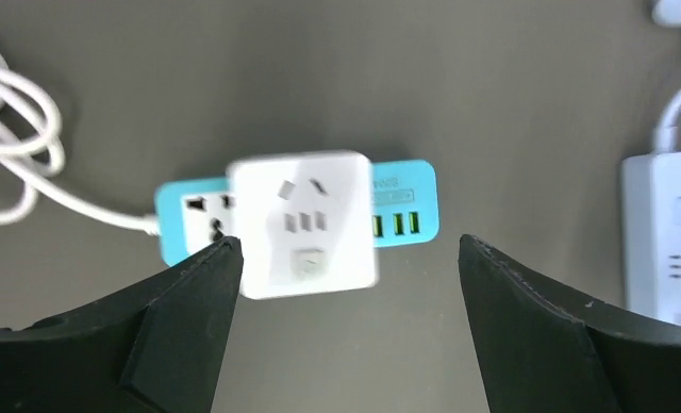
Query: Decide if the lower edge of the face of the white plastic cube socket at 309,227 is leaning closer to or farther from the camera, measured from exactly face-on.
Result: farther
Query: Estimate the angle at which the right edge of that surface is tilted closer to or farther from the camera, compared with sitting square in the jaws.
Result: 8° farther
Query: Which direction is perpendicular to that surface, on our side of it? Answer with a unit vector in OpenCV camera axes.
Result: x=0.11, y=0.12, z=-0.99
